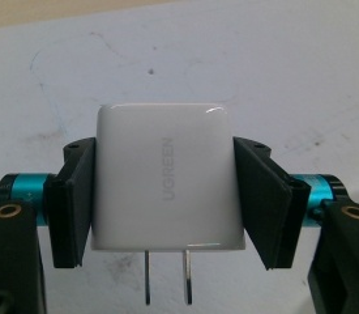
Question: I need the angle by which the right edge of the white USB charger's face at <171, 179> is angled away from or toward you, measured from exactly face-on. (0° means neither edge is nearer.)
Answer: Away by 6°

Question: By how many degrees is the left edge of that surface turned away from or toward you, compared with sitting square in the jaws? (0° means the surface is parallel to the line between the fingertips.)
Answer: Away by 1°

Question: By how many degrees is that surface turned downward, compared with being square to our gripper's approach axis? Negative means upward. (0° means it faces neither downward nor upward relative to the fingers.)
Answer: -36

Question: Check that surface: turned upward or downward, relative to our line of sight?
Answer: Up

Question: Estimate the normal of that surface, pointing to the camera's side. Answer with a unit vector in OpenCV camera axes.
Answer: (0.12, -0.30, -0.95)

